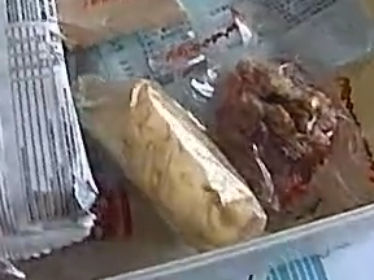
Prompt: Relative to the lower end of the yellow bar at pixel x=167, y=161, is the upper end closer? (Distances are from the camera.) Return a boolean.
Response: true

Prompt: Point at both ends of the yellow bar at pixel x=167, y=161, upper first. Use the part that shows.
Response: x=86, y=73 and x=249, y=247

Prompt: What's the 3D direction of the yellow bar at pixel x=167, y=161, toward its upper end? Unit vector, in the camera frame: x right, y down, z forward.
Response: x=-0.66, y=-0.72, z=-0.21

